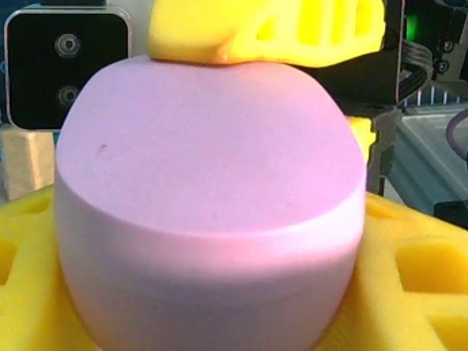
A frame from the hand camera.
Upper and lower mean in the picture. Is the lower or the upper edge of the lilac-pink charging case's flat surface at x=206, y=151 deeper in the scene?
upper
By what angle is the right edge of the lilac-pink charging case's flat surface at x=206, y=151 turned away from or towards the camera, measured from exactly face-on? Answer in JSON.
{"direction": "away", "degrees": 6}
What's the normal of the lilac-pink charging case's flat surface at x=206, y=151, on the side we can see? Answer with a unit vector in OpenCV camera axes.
[0.08, -0.78, -0.62]
